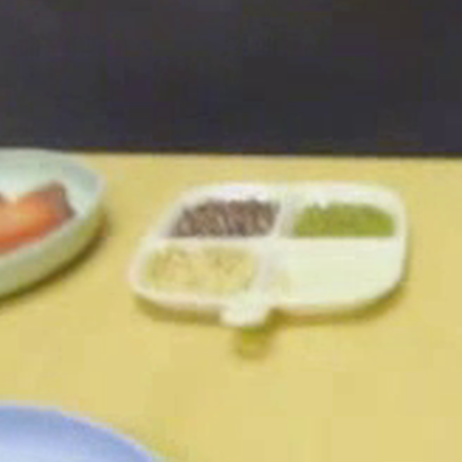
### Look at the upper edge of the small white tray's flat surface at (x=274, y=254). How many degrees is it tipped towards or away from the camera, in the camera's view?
62° away

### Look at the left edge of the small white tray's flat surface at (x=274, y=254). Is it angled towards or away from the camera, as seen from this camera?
away

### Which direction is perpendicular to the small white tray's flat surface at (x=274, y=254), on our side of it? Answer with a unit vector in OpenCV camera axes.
(-0.11, -0.89, -0.44)

